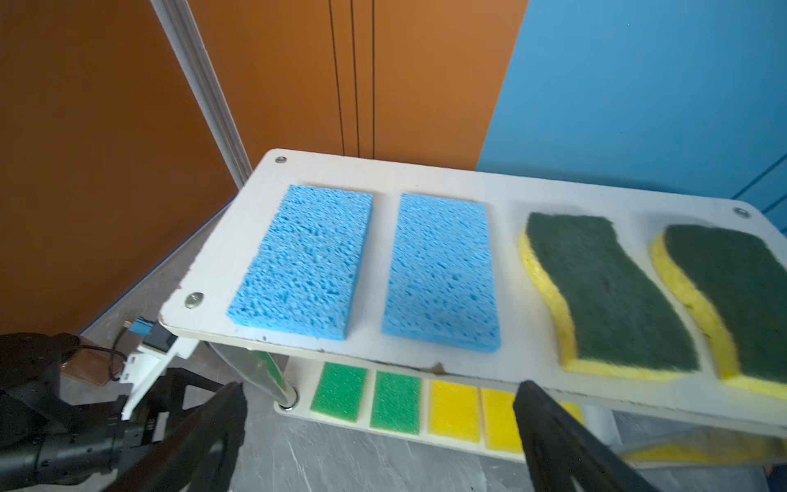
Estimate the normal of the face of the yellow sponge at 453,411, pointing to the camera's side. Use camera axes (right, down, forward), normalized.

[0.03, -0.61, -0.79]

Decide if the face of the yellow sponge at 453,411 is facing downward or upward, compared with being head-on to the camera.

up

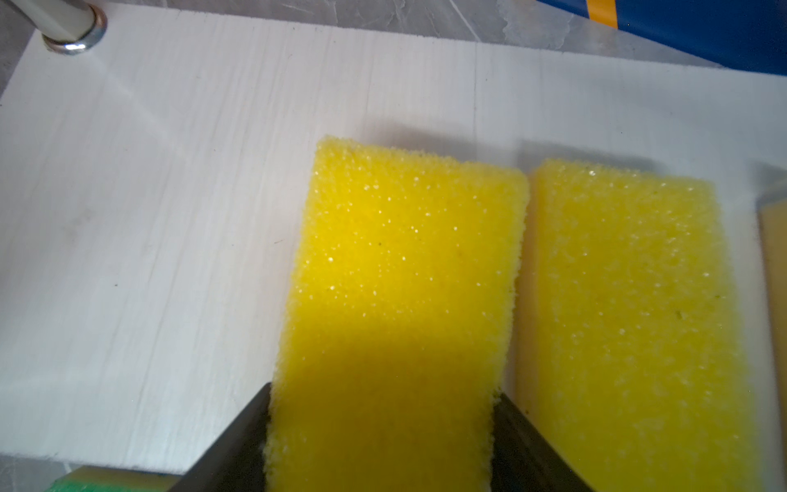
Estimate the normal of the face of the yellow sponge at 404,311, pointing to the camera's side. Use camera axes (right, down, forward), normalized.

[0.04, -0.06, -1.00]

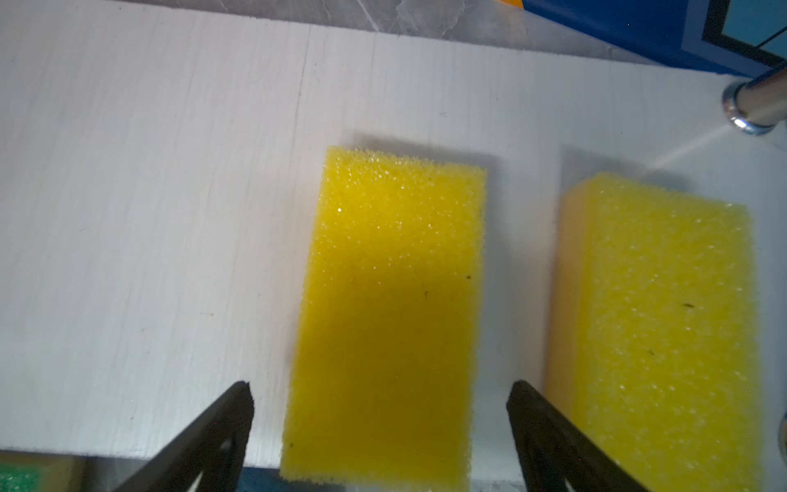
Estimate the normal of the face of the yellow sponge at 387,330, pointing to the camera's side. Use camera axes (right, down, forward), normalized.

[0.08, -0.15, -0.98]

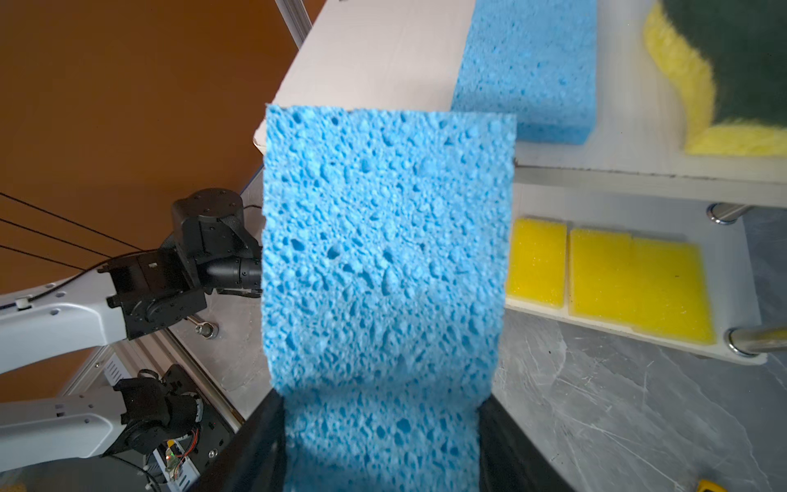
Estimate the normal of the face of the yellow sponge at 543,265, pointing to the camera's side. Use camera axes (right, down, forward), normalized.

[-0.24, -0.38, -0.89]

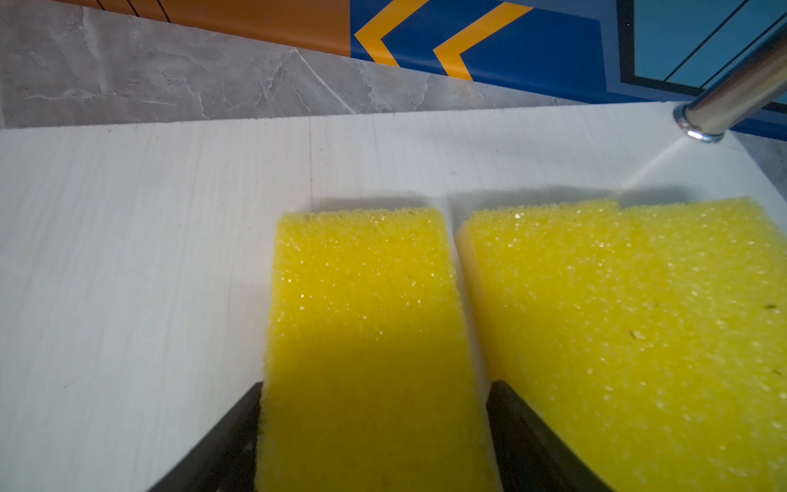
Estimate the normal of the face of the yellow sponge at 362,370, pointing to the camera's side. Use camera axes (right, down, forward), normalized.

[0.10, -0.42, -0.90]

